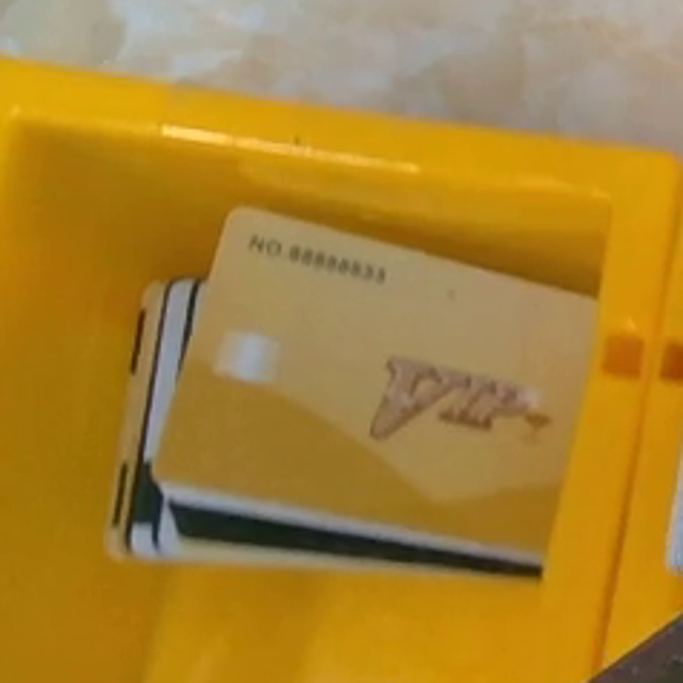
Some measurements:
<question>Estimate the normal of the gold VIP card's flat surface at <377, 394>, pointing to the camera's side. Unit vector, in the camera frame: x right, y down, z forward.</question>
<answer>(-0.08, -0.09, -0.99)</answer>
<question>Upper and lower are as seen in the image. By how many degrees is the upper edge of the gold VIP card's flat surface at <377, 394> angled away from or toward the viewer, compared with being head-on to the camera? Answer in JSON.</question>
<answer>{"direction": "away", "degrees": 3}</answer>
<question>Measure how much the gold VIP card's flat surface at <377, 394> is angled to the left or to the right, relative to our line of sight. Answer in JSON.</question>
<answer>{"direction": "left", "degrees": 3}</answer>
